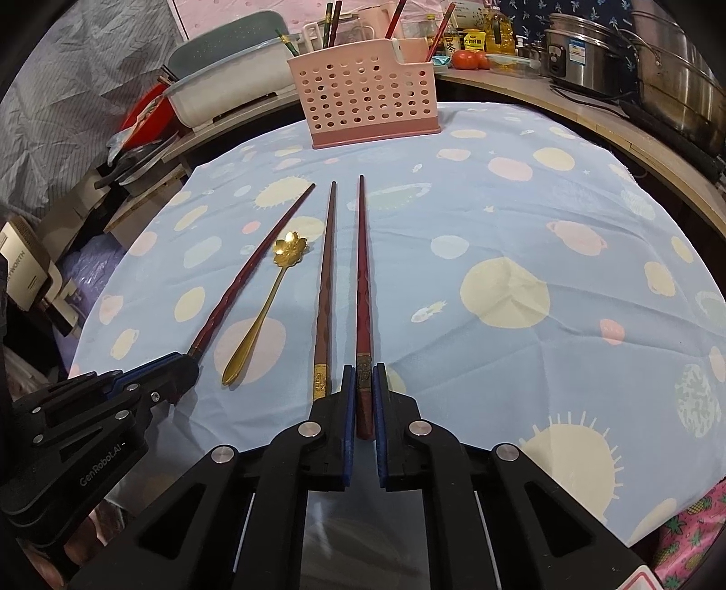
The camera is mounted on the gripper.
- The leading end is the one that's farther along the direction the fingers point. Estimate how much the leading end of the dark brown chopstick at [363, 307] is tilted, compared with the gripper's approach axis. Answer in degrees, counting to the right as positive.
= -1
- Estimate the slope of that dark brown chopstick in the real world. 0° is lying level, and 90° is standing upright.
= 2 degrees
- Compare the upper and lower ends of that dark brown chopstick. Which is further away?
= Upper
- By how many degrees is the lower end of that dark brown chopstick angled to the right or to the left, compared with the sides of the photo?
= 1 degree right
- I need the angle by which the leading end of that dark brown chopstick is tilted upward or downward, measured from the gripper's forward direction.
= 34 degrees up
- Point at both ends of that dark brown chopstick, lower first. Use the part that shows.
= [364, 440] and [361, 175]
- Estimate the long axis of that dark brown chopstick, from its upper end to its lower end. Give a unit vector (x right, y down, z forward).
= (0.01, 0.73, -0.68)
